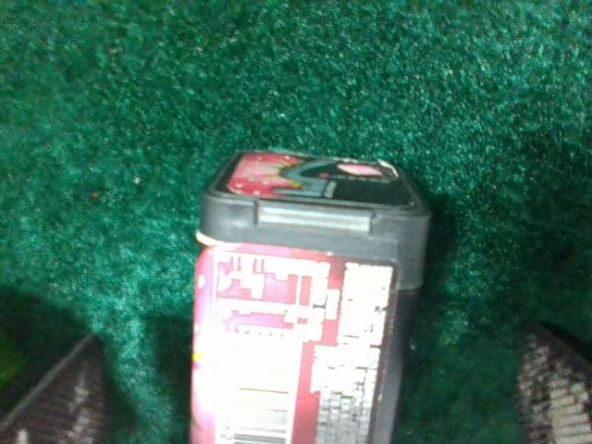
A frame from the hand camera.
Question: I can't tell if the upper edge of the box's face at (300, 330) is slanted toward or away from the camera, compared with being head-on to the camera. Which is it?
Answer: Toward the camera

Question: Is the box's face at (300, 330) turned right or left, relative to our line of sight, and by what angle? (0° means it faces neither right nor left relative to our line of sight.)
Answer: 0°

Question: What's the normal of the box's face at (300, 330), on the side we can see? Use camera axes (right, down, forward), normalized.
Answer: (-0.01, 0.35, -0.94)

